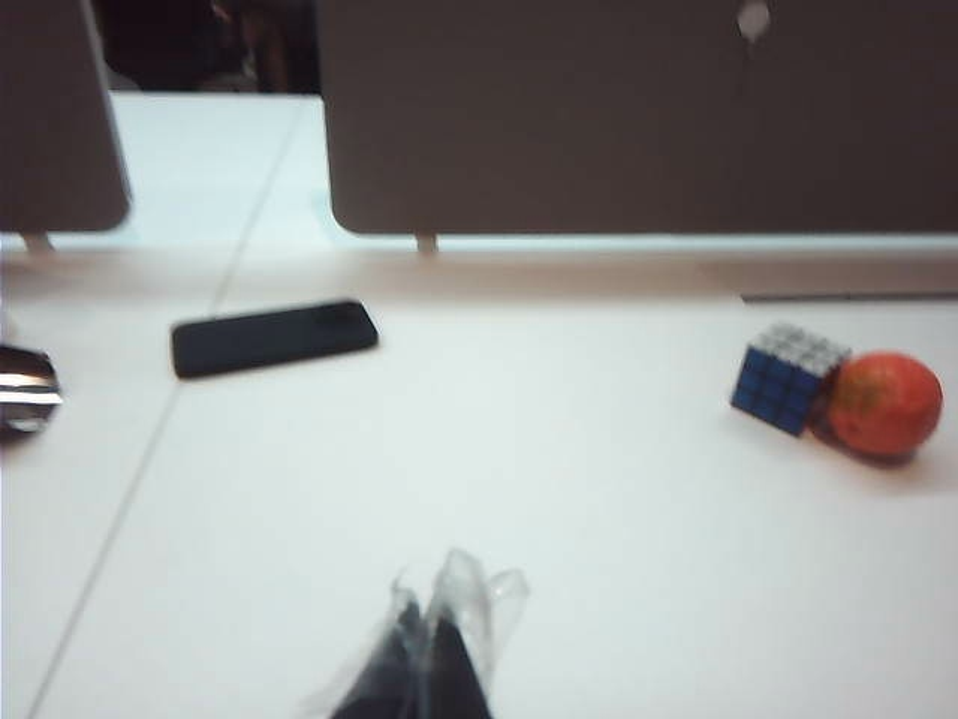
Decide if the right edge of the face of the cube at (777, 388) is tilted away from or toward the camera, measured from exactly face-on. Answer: Toward the camera.
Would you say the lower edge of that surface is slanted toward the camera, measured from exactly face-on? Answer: No.
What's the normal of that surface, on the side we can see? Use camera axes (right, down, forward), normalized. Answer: x=-0.72, y=0.36, z=-0.59
